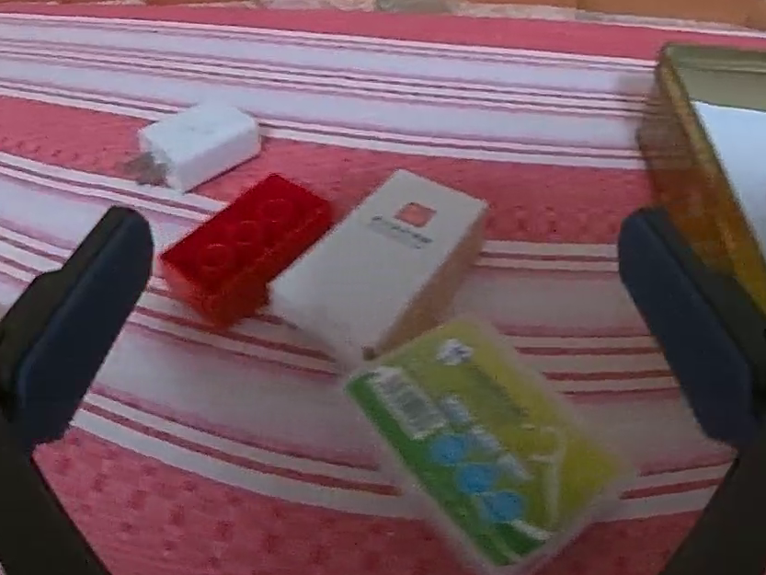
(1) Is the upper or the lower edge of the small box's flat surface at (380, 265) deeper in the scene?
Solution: upper
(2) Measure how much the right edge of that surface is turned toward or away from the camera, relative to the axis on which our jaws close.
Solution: 0 degrees
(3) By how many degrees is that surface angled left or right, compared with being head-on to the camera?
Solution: 1 degree right
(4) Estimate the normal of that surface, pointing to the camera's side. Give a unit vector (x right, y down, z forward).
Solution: x=0.02, y=-0.60, z=-0.80
